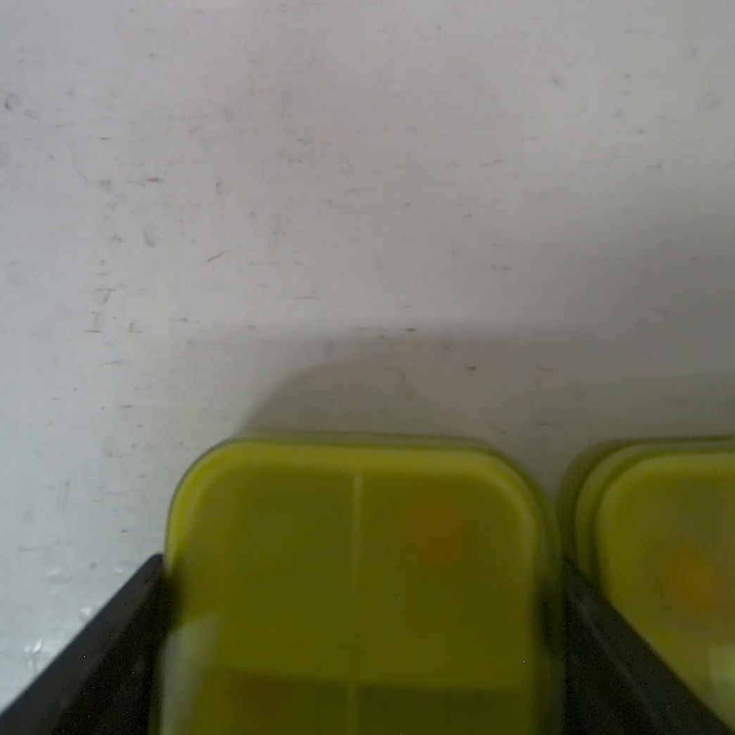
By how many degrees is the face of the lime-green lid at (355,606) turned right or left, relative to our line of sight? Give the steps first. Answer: Normal (right, down, forward): x=-0.04, y=-0.09, z=-1.00
Result: 4° left
